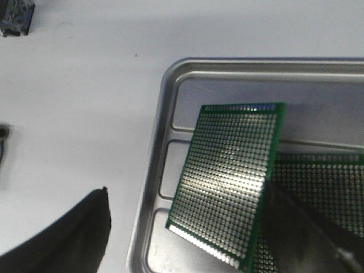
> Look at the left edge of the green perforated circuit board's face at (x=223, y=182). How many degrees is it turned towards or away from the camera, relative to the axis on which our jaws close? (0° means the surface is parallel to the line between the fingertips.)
41 degrees away
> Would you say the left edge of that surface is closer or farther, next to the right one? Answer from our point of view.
farther
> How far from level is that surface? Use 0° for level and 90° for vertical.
26 degrees
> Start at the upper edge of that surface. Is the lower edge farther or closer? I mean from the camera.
closer
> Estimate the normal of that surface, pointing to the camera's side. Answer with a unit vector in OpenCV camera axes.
[-0.67, -0.33, -0.66]
